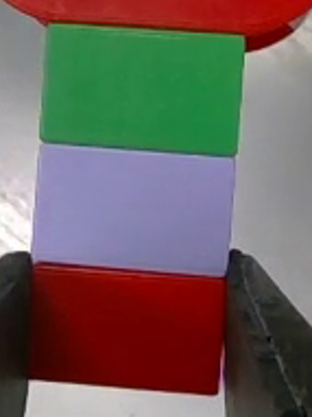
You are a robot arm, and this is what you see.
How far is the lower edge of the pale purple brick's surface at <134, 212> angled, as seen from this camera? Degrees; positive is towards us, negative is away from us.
-6
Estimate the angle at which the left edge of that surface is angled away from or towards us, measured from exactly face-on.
away by 6°
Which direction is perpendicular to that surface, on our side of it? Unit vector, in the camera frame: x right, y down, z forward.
[-0.08, 0.10, -0.99]
